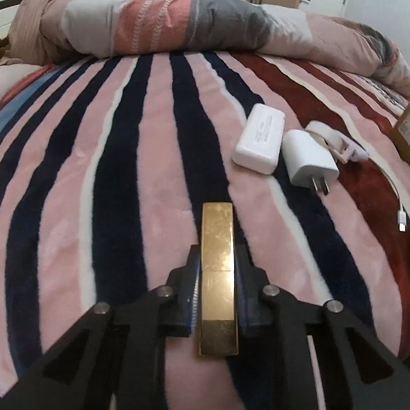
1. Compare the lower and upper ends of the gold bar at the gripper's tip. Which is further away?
the upper end
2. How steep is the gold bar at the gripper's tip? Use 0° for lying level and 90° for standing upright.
4°
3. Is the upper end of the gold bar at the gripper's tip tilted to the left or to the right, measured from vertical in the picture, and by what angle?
to the right by 1°
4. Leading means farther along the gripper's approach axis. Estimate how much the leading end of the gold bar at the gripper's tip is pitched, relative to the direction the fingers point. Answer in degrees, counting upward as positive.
40
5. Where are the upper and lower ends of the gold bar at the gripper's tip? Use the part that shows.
x=218, y=202 and x=216, y=358
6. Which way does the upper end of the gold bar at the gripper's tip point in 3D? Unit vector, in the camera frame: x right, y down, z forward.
x=0.04, y=-0.85, z=0.53
